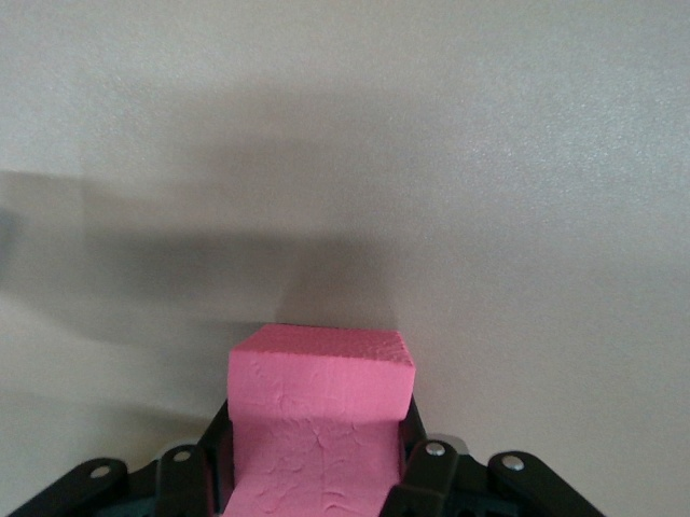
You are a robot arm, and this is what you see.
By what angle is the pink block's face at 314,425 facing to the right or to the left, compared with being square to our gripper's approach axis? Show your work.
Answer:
Normal (right, down, forward): [-0.03, 0.02, -1.00]
Fingers: [0.00, -0.11, 0.99]
Result: Left by 2 deg.
